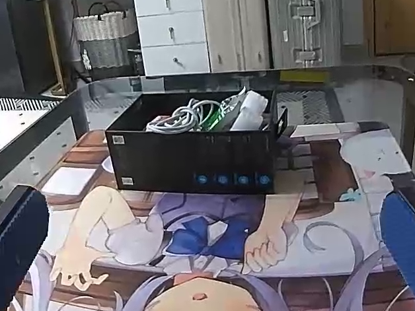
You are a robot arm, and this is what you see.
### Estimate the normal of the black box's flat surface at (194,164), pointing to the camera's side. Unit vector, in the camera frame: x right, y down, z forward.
(-0.19, 0.48, -0.86)

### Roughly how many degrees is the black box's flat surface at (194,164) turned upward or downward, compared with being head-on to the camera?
30 degrees downward

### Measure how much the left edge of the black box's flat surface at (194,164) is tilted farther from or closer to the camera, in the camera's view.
15 degrees farther from the camera

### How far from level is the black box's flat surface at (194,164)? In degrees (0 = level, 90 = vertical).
90 degrees

